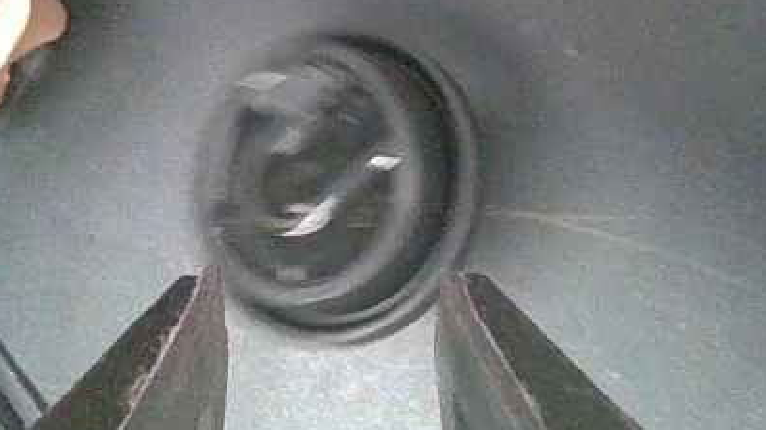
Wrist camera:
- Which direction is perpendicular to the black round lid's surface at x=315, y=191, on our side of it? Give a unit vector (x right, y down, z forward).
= (-0.28, 0.00, -0.96)
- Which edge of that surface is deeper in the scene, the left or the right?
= Left.
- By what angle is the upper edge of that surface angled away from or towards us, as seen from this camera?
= 2° away.
